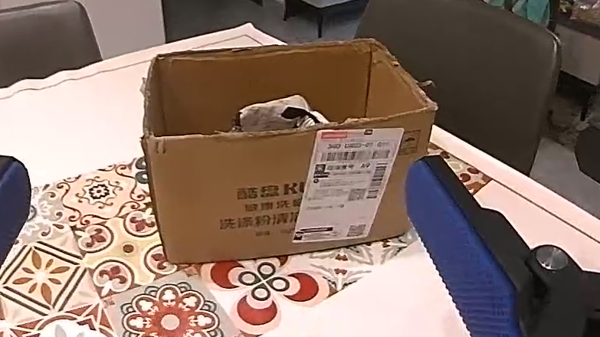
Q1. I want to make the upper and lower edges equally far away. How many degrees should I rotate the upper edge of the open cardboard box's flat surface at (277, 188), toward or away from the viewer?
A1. turn it 42 degrees away from the viewer

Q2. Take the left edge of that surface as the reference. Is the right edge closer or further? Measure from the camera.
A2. further

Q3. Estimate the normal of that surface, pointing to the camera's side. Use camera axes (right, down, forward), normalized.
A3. (0.21, 0.63, -0.75)

